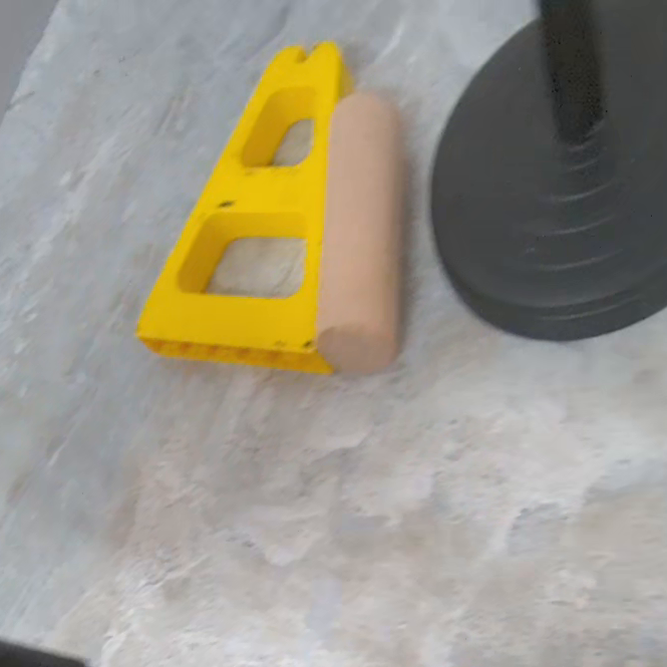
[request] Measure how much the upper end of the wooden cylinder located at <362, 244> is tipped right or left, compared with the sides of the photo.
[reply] Right by 3°
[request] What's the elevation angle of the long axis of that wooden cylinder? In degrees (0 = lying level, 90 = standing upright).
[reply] 1°
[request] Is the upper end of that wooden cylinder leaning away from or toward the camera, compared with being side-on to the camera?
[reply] Away from the camera
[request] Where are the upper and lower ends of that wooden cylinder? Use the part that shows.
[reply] <370, 92> and <356, 373>
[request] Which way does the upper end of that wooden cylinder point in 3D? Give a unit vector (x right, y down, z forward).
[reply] x=0.07, y=-0.86, z=0.51
